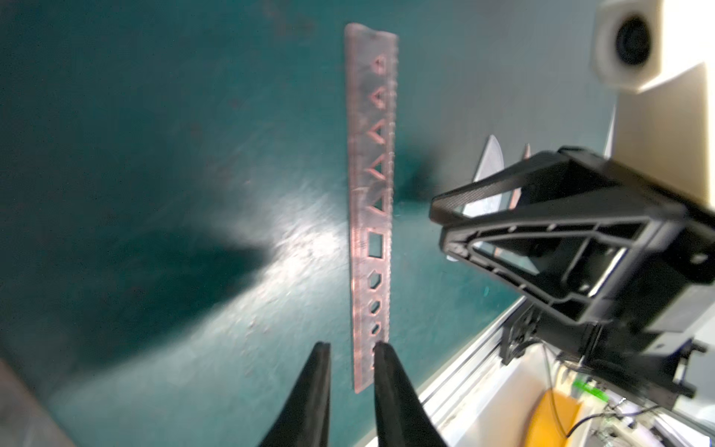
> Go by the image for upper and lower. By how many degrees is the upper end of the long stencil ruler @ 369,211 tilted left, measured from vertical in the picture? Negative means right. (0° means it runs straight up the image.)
0
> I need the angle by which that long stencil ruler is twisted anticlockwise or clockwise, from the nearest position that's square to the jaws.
0°
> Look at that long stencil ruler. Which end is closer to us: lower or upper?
The upper end
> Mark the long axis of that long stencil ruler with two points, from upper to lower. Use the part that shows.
371,23 and 368,393
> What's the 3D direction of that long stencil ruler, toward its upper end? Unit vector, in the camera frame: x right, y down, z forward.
(-0.01, -0.95, -0.32)
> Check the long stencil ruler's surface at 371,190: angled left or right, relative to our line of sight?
Right
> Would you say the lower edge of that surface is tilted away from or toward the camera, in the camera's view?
Away from the camera
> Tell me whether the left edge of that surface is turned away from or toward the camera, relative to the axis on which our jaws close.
Toward the camera
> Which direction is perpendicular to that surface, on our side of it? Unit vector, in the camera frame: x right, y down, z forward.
(0.60, 0.25, -0.76)
